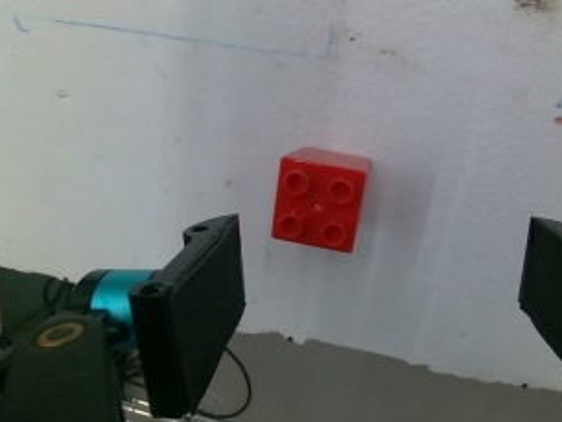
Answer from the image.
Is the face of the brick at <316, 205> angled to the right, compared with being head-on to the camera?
No

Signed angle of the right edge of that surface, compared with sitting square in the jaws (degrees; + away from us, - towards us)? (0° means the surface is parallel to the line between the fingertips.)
-5

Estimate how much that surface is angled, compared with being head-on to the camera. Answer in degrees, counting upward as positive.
-9

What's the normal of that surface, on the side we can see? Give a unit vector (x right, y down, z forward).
[-0.23, 0.18, -0.96]

